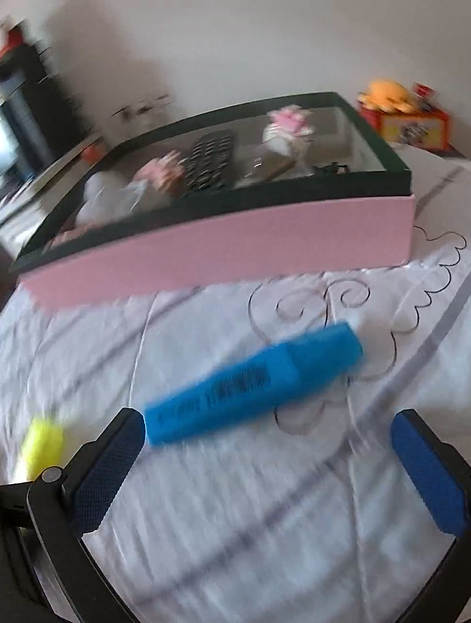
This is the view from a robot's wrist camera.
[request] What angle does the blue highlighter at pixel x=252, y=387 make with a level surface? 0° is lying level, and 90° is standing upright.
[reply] 1 deg
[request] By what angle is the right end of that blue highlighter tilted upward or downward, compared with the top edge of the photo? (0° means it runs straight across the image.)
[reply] up by 25 deg
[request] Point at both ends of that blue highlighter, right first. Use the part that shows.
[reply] x=356, y=335 and x=145, y=434
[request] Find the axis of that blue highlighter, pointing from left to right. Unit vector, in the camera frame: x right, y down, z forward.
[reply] (0.90, -0.43, -0.03)
